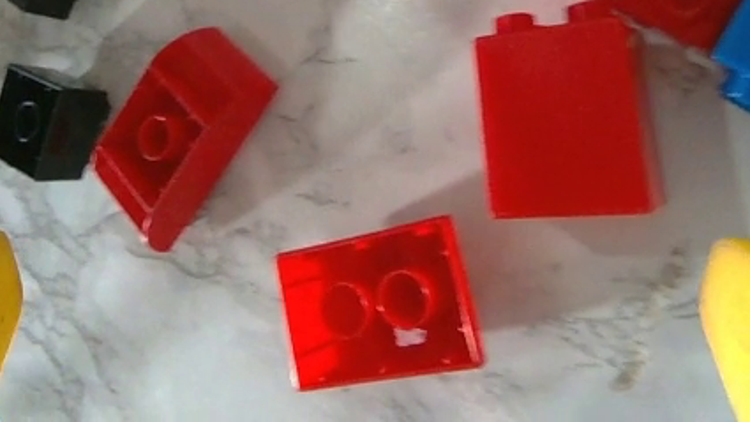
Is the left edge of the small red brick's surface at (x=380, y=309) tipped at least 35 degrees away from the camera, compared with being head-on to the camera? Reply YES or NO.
NO
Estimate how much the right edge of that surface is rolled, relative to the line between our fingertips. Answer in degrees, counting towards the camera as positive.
26
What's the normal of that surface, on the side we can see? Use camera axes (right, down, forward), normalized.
(-0.42, 0.00, -0.91)
